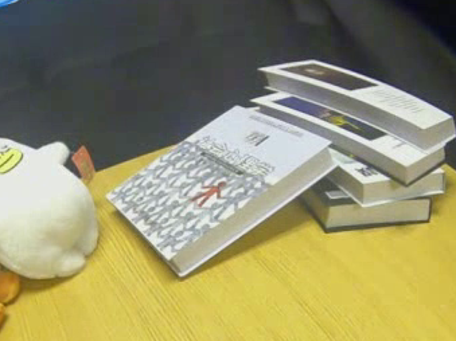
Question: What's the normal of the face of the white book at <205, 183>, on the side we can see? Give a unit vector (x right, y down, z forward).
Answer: x=-0.35, y=-0.75, z=-0.57

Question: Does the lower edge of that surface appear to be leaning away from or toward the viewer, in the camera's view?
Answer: toward the viewer

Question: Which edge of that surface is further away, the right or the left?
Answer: the left edge

